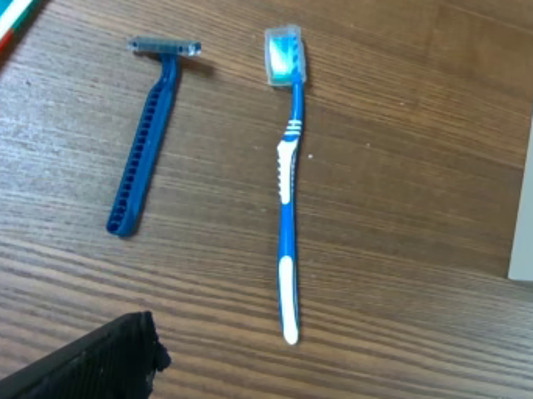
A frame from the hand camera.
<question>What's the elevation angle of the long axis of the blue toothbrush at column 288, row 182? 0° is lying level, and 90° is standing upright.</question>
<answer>2 degrees</answer>
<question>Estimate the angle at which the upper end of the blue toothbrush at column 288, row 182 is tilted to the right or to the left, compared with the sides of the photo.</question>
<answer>To the right by 1 degree</answer>
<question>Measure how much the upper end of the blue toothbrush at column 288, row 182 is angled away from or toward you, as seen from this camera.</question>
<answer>Away from me by 7 degrees</answer>
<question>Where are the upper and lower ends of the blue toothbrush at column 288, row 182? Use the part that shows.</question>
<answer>column 292, row 25 and column 285, row 344</answer>
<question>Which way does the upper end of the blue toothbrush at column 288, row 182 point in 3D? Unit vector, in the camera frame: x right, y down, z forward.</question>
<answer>(0.02, -1.00, 0.08)</answer>
